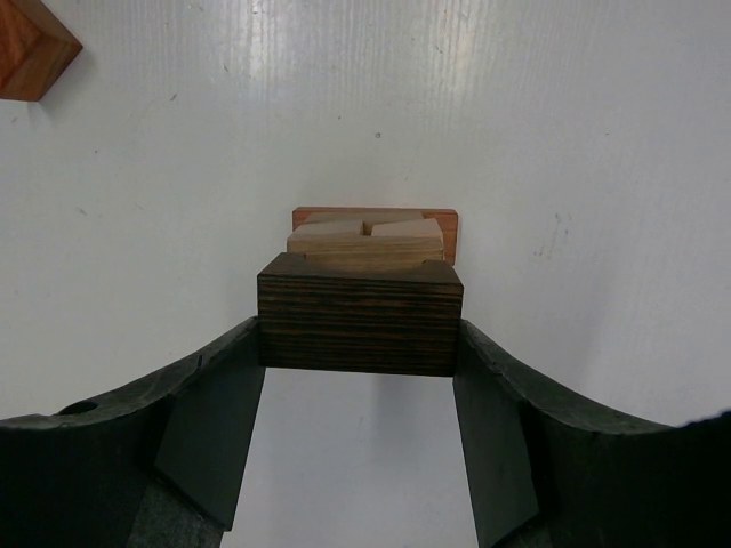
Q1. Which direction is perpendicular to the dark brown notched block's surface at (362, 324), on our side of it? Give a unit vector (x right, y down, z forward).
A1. [-0.04, 0.19, -0.98]

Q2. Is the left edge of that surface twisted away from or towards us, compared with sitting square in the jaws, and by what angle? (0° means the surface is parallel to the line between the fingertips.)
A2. 0°.

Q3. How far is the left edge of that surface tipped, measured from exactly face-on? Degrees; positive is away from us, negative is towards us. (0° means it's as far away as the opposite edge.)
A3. 3

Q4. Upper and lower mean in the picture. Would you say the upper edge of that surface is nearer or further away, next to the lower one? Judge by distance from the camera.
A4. Nearer.

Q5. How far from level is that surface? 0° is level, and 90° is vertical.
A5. 7°.

